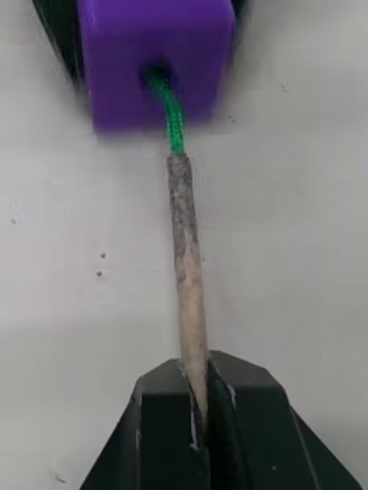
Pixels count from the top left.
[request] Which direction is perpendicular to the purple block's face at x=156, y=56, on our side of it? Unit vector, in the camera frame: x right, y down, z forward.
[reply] [0.16, 0.86, -0.48]
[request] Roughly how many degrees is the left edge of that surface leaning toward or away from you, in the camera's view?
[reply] toward by 11 degrees
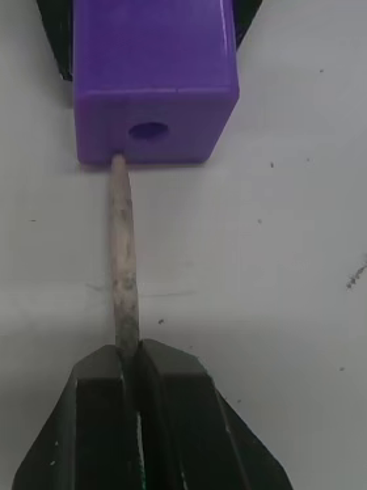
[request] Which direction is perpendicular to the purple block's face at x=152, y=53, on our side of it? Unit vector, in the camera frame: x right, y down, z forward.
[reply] [0.13, -0.24, -0.96]
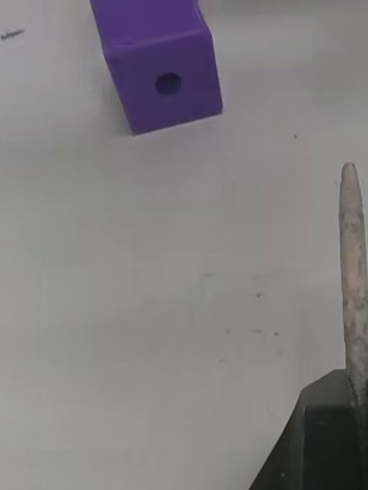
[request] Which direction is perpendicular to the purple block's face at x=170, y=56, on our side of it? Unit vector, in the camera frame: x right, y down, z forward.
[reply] [0.22, 0.78, -0.58]
